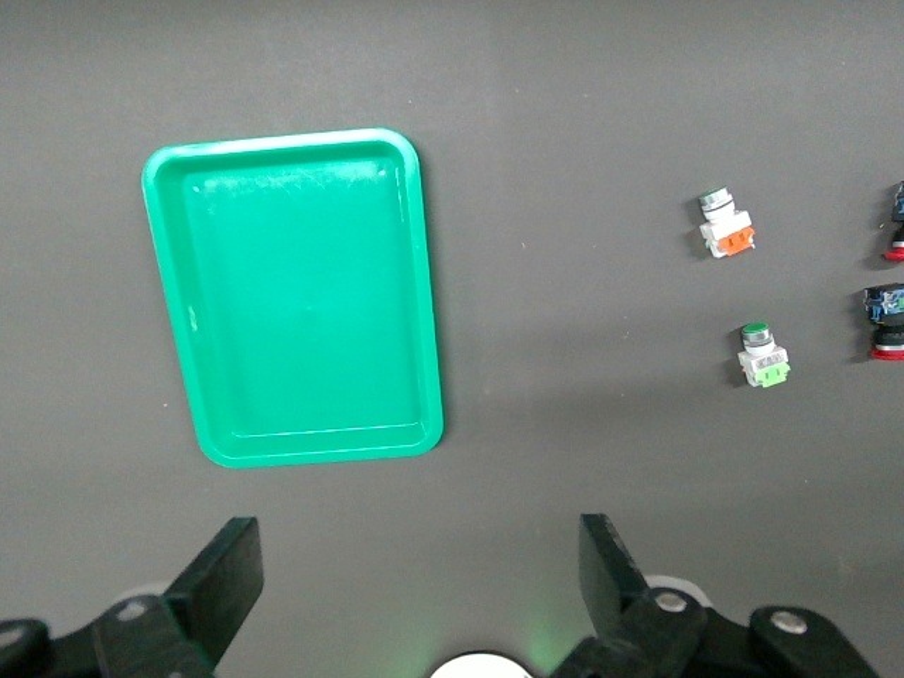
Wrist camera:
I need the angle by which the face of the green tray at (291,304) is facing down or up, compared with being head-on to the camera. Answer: Down by 11°
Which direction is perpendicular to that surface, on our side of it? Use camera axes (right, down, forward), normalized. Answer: [-0.01, 0.25, -0.97]
